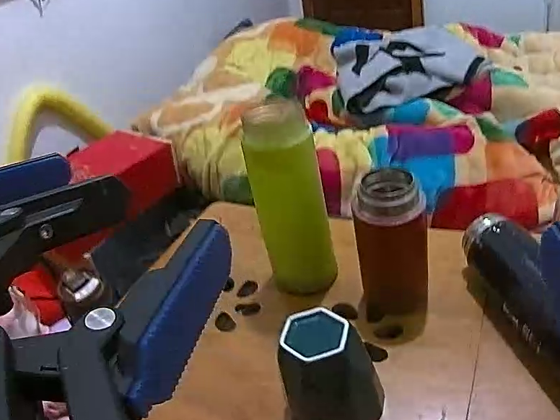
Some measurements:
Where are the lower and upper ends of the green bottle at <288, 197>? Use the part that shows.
<309, 294> and <271, 99>
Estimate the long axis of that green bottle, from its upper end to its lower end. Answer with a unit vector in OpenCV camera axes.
[0.17, 0.84, 0.52]
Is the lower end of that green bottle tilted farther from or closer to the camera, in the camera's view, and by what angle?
32 degrees farther
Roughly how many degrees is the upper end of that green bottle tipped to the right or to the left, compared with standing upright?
1 degree right
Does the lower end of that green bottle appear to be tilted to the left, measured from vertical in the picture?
No
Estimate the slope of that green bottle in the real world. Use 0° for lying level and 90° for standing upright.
87 degrees
